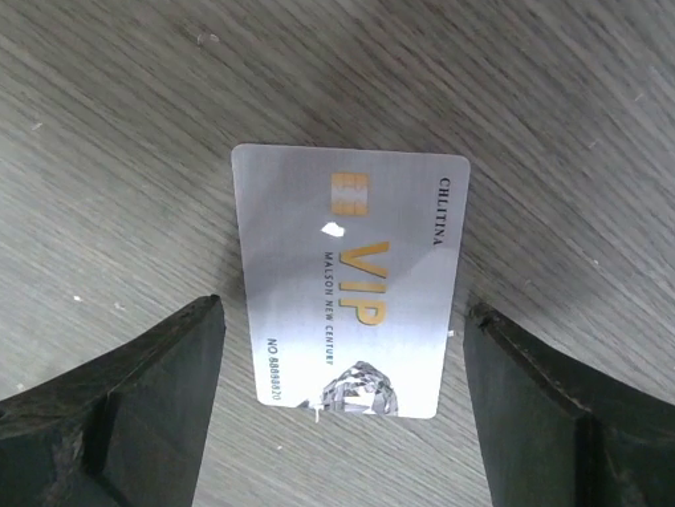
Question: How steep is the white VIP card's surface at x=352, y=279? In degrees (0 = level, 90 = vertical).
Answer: 0 degrees

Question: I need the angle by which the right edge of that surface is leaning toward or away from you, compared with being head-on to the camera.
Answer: 7 degrees toward

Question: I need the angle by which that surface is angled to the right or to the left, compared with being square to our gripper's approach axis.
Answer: 6 degrees left

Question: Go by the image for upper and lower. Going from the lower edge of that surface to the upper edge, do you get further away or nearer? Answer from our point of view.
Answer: nearer

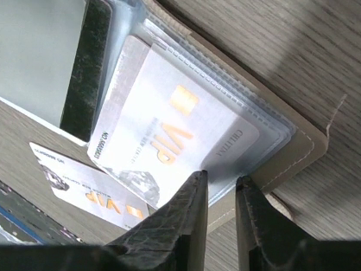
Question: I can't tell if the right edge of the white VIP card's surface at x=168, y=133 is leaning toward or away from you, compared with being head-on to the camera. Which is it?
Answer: toward

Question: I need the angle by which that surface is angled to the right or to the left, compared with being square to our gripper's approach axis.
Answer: 24 degrees left

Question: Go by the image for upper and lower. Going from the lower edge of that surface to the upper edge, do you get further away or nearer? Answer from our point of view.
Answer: nearer

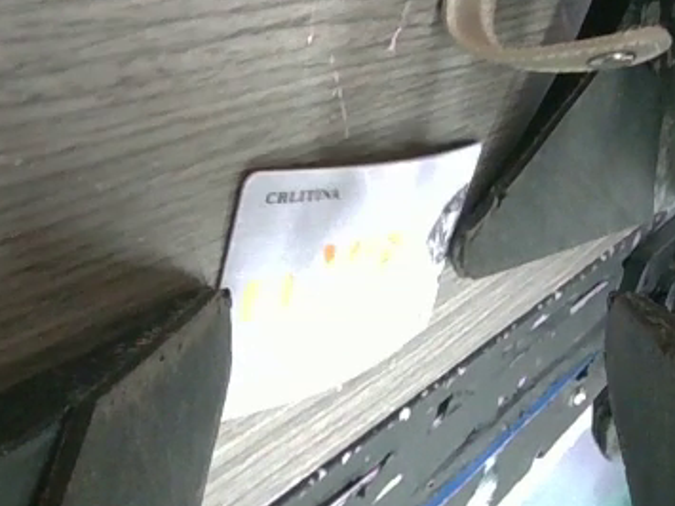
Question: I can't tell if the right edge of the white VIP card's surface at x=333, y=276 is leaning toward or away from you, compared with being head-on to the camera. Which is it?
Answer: away

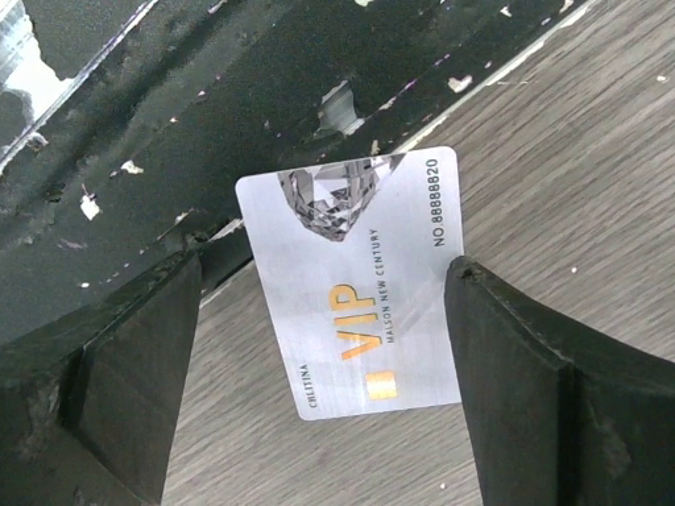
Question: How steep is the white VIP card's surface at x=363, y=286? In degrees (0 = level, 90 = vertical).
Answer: 0 degrees

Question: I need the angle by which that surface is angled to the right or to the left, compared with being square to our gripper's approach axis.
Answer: 0 degrees

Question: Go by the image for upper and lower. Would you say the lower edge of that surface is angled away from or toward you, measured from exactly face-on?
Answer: away

